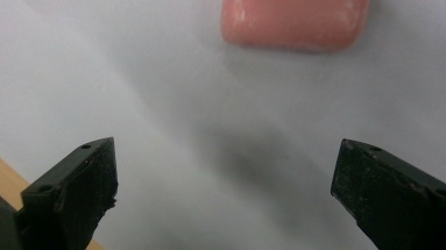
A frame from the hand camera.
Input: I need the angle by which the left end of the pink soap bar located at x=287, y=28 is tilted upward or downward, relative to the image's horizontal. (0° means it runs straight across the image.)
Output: upward by 3°
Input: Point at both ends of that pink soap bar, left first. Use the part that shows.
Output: x=222, y=25 and x=361, y=32
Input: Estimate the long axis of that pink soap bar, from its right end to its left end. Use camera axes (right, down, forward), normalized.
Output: [-0.99, -0.12, 0.09]
